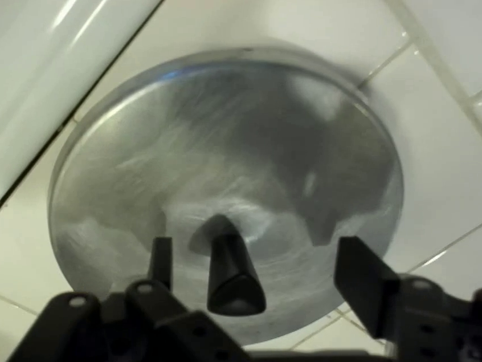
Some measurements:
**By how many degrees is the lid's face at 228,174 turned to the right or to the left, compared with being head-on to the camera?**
to the right by 8 degrees

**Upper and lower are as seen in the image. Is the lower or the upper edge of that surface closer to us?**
the upper edge

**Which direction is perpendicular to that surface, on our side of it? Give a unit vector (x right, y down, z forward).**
x=0.14, y=0.49, z=-0.86

